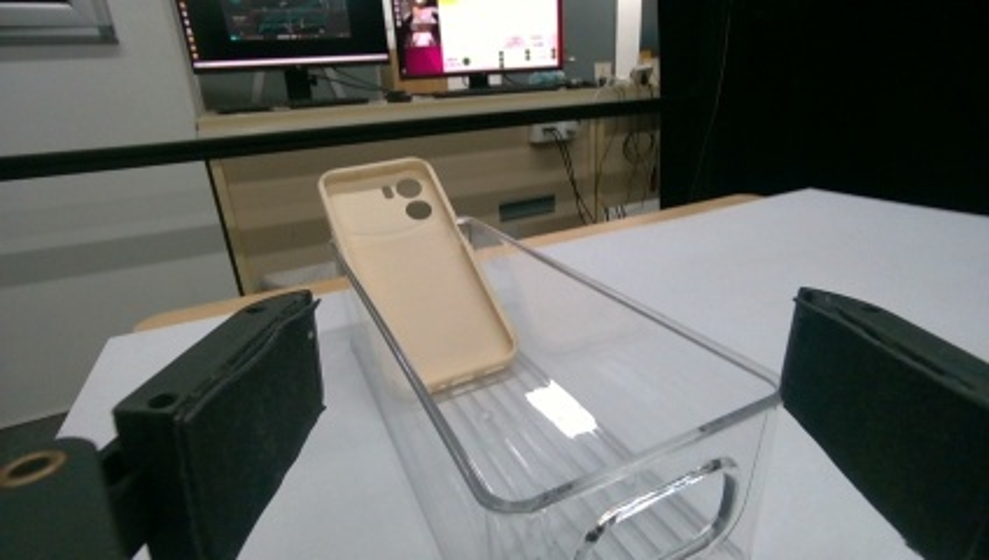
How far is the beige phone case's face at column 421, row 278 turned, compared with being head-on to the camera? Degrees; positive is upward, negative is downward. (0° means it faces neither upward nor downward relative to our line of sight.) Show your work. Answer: Normal (right, down, forward): (0.15, -0.55, -0.82)
Result: 34
